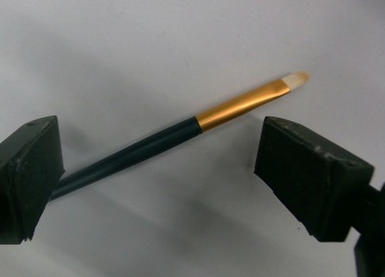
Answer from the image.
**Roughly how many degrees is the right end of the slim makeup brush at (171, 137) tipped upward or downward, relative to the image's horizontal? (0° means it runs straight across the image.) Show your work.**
Ends: right (307, 74); left (48, 193)
Result: up by 25°

